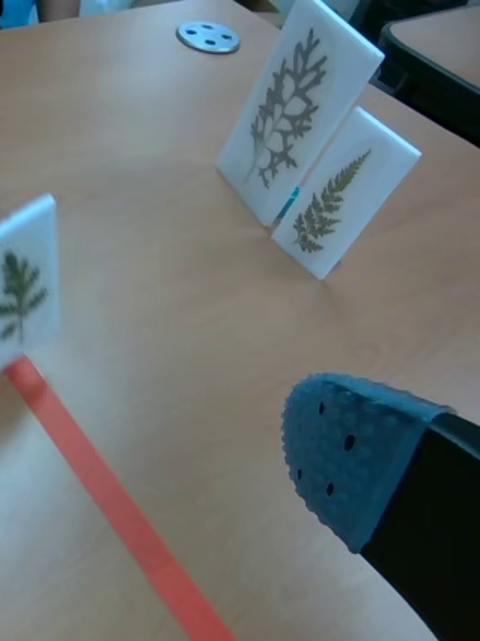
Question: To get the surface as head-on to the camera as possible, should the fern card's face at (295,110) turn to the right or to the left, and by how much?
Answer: turn it to the right by 44 degrees

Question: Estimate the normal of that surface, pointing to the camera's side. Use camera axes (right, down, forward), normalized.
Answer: x=-0.74, y=0.09, z=-0.67

